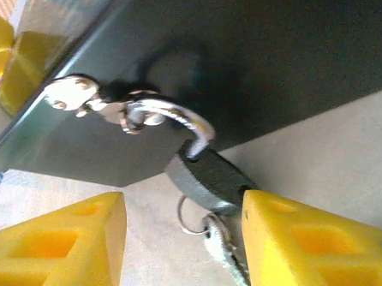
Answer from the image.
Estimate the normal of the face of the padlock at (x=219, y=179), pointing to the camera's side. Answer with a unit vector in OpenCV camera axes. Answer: x=0.48, y=-0.25, z=-0.84
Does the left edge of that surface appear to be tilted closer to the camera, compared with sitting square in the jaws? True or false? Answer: True.
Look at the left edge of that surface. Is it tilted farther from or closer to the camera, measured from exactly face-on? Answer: Closer.
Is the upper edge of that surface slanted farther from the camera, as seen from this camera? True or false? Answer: True.
